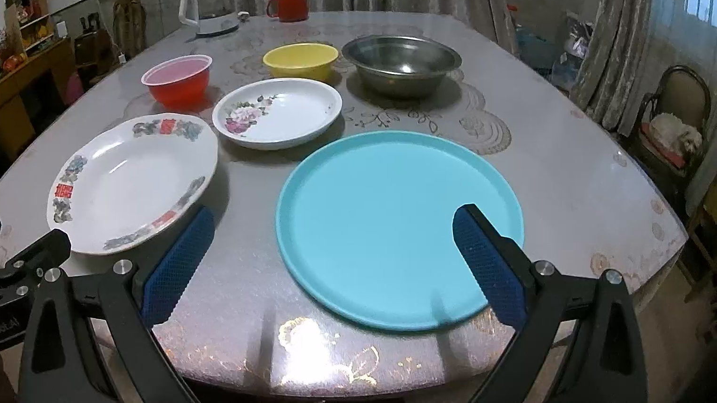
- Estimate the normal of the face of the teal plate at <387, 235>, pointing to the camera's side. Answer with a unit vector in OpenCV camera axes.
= x=0.04, y=-0.65, z=-0.76
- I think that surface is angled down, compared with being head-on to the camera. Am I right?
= No
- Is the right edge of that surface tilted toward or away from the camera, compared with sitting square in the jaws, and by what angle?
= 1 deg toward the camera
